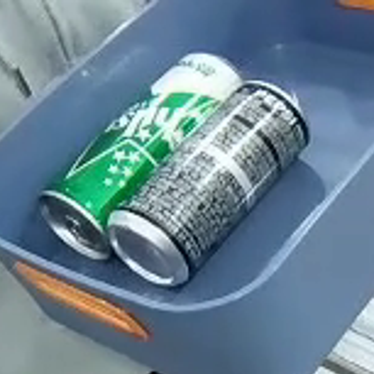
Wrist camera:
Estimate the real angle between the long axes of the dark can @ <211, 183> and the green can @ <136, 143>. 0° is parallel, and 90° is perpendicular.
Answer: 4 degrees.
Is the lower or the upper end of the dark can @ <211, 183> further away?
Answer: Upper.
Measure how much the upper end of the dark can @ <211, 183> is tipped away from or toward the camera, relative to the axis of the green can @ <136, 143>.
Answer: Away by 4 degrees.
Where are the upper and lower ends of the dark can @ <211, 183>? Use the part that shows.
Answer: <294, 101> and <131, 267>
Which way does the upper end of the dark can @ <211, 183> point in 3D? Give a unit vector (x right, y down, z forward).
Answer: x=0.62, y=-0.65, z=0.44
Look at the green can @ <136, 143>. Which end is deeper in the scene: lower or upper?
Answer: Upper.
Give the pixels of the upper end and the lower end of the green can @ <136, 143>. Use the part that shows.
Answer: <223, 58> and <52, 231>
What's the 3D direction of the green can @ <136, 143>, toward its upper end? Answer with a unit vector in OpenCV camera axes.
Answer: x=0.62, y=-0.69, z=0.37
